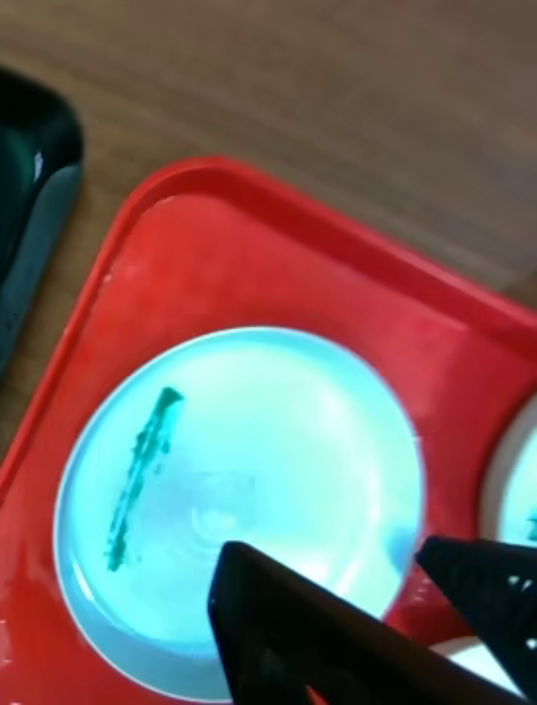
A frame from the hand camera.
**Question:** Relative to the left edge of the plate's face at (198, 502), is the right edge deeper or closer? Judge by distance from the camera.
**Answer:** Deeper

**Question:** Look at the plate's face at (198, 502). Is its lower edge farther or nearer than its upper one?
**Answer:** Farther

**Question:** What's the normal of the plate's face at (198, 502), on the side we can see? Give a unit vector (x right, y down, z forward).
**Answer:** [0.57, 0.13, -0.81]

